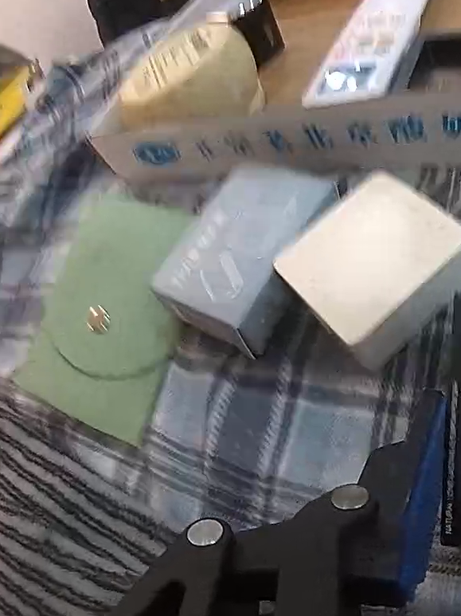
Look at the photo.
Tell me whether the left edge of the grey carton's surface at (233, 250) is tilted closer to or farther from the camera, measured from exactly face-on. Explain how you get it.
Normal (right, down, forward): x=-0.46, y=-0.49, z=-0.74
Result: Farther
